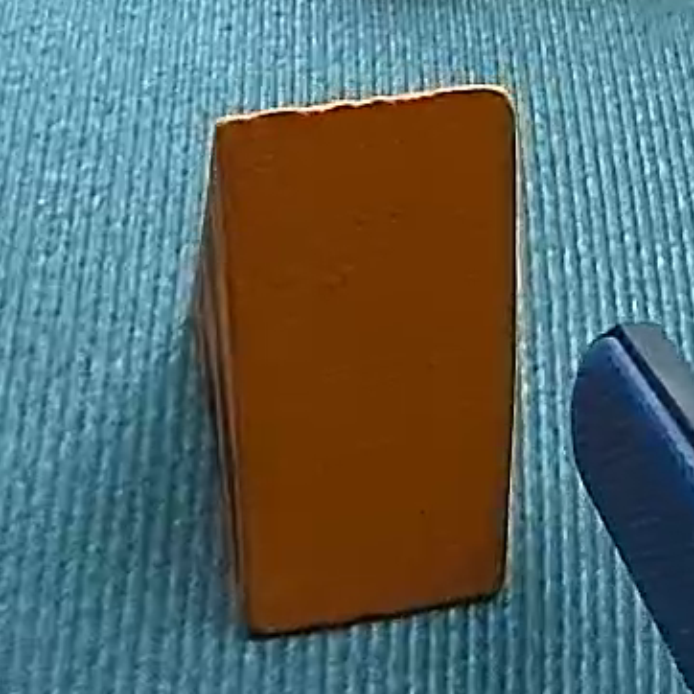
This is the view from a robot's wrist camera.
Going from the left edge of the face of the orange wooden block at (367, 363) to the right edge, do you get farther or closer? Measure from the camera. farther
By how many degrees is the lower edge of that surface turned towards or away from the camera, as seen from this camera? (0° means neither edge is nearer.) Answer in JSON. {"direction": "away", "degrees": 23}
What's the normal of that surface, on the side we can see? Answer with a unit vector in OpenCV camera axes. x=0.22, y=0.37, z=-0.90
